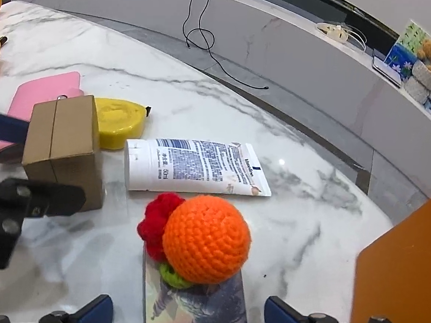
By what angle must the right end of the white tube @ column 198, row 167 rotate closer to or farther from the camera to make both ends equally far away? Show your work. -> Ends: right column 273, row 174; left column 122, row 163
Axis, left to right (right, down, forward): [0.86, 0.08, 0.50]
Result: turn it 29° closer to the camera
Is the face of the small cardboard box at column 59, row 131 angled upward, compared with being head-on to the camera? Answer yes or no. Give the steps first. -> Normal (right, down, forward): [0.24, -0.64, -0.73]
Result: yes
